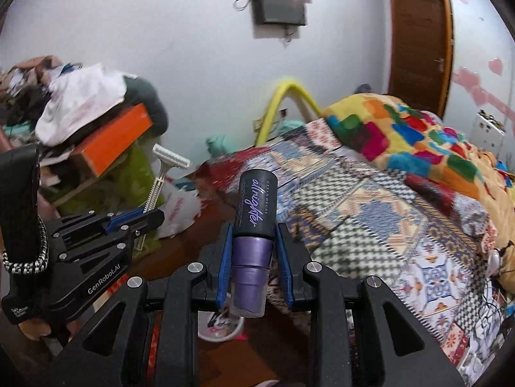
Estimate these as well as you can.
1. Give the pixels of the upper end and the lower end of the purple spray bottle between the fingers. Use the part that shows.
259,169 and 245,316
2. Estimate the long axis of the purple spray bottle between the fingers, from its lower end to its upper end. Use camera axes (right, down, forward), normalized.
(0.09, -0.95, 0.29)
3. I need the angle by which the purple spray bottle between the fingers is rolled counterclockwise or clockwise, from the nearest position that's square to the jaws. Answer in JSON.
{"direction": "CW", "degrees": 7}
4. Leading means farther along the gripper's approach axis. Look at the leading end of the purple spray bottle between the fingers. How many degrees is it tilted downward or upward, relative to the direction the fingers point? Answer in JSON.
{"direction": "up", "degrees": 54}
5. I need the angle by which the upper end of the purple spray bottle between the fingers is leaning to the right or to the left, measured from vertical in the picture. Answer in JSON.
{"direction": "right", "degrees": 6}
